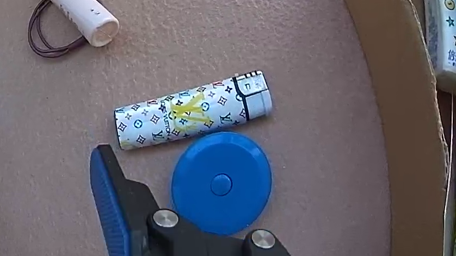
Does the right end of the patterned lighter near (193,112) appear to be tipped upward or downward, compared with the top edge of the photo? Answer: Up
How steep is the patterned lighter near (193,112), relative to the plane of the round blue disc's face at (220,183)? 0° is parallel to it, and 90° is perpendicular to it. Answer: 0°
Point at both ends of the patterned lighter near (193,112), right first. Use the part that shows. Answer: (269,89) and (116,132)
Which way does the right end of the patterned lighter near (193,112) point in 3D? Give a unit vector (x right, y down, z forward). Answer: (0.97, -0.25, 0.03)
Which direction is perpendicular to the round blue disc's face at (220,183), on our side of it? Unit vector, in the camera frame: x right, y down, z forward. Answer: (0.00, -0.08, -1.00)
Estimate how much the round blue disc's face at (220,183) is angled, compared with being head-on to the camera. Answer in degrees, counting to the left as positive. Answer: 1
